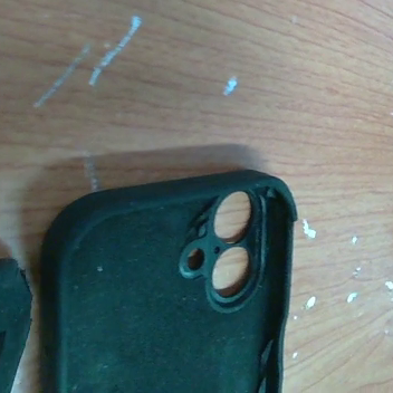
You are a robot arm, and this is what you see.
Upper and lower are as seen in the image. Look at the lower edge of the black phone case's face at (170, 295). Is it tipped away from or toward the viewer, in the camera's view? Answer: away
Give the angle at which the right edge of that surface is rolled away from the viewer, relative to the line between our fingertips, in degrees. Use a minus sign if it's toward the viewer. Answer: 42
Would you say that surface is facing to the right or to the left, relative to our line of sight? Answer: right
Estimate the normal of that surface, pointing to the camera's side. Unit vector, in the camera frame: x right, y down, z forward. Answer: (0.62, 0.27, -0.74)
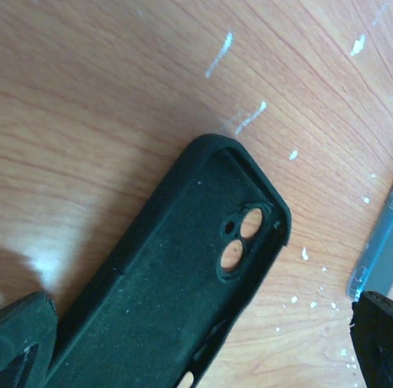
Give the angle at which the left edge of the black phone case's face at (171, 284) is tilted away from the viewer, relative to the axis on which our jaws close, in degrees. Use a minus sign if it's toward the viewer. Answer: -40
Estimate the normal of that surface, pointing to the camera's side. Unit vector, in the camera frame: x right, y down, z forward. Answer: (0.63, 0.28, -0.72)
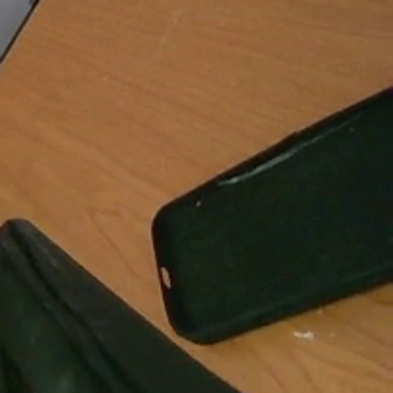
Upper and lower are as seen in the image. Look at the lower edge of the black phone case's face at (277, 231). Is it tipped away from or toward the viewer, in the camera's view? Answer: toward
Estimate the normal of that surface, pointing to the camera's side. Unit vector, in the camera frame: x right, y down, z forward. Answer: (-0.61, -0.36, -0.70)
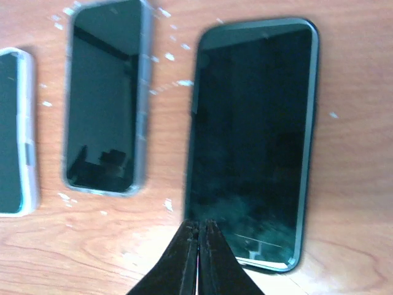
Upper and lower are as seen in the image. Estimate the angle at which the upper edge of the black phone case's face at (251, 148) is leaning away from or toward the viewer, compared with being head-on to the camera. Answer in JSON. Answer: {"direction": "away", "degrees": 1}
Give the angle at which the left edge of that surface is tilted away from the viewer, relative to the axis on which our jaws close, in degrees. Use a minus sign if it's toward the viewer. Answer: 20
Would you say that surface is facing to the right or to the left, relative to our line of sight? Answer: left
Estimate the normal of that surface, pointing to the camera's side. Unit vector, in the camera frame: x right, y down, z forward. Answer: (-0.36, -0.02, -0.93)
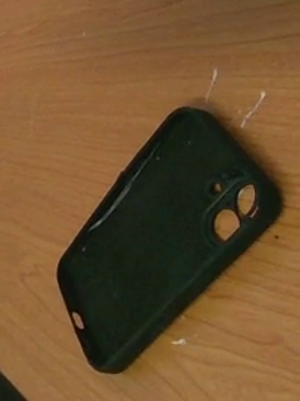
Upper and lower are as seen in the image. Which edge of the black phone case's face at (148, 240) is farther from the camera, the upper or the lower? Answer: upper
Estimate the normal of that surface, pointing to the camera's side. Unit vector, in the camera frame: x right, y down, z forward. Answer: (-0.74, -0.13, -0.66)
